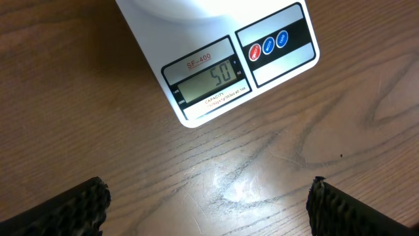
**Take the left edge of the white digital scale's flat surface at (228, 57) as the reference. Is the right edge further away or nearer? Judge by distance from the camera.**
further away

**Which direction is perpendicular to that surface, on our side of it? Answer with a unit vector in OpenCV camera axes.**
(0.18, 0.21, -0.96)

